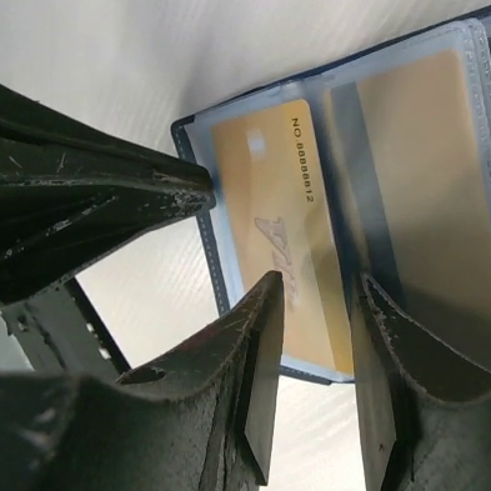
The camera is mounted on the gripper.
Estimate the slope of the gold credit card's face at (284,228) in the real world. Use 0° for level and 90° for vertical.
6°

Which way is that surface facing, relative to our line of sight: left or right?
Left

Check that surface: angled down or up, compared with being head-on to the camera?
Down

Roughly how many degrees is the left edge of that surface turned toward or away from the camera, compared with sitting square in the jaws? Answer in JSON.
{"direction": "away", "degrees": 43}

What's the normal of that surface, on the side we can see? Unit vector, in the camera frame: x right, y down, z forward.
x=-0.79, y=0.26, z=-0.56

